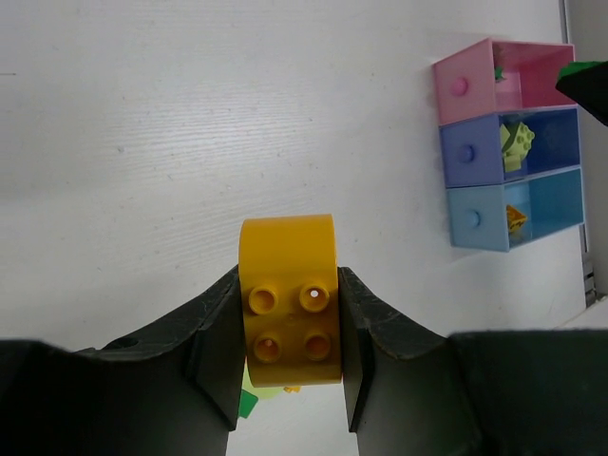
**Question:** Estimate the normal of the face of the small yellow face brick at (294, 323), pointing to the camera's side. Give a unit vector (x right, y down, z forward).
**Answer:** [-0.05, 0.05, -1.00]

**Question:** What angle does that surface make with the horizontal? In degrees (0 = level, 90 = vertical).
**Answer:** 31°

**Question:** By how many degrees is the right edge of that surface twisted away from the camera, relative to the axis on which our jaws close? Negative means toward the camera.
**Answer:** -2

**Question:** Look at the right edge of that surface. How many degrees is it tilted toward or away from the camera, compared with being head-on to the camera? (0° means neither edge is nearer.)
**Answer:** toward the camera by 5°

